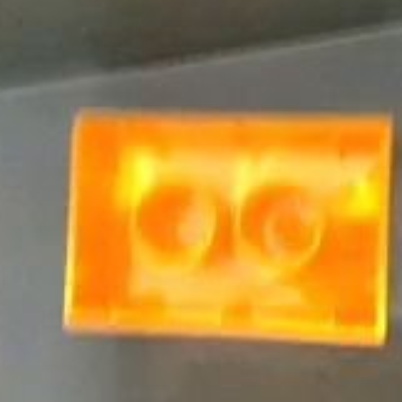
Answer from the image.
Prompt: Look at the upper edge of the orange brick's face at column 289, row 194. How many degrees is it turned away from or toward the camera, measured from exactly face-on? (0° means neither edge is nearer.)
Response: away from the camera by 4 degrees

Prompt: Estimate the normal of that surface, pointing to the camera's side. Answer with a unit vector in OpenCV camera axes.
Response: (-0.20, -0.06, -0.98)

